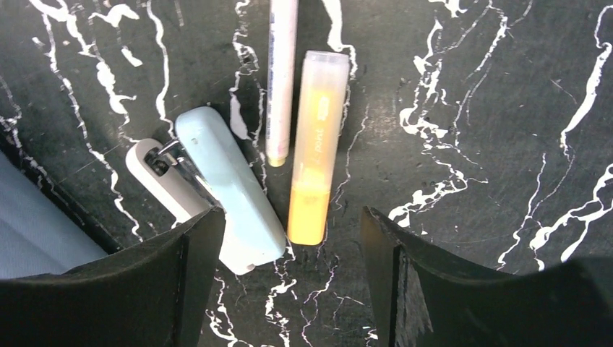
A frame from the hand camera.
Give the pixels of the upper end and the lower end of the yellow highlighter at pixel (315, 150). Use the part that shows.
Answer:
(327, 52) and (303, 244)
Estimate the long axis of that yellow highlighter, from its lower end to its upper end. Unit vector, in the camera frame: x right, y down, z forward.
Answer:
(0.10, -0.89, -0.44)
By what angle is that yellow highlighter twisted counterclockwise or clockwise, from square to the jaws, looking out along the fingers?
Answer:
CW by 6 degrees.
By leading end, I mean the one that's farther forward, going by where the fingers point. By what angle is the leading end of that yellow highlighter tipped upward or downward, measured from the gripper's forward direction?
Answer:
Up by 67 degrees.
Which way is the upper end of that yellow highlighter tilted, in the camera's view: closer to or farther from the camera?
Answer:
Closer.
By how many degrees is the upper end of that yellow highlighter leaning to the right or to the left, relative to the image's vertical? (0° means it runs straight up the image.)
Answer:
Right by 7 degrees.
